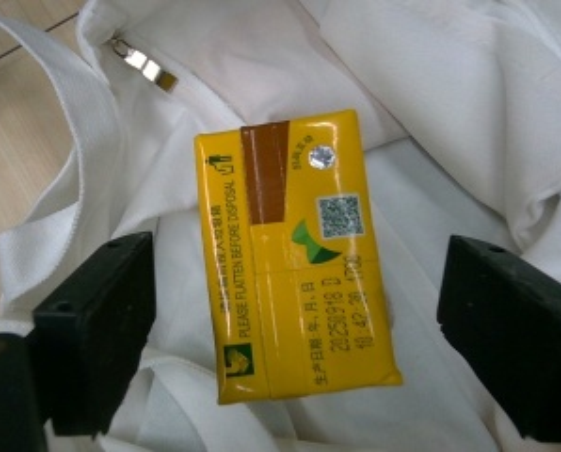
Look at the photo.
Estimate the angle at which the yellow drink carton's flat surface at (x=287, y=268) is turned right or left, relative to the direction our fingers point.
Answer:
left by 6 degrees
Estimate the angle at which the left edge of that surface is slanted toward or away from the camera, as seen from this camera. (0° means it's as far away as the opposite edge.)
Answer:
away by 1 degree
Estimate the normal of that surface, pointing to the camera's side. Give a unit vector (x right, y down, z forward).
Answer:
x=-0.03, y=-0.16, z=-0.99
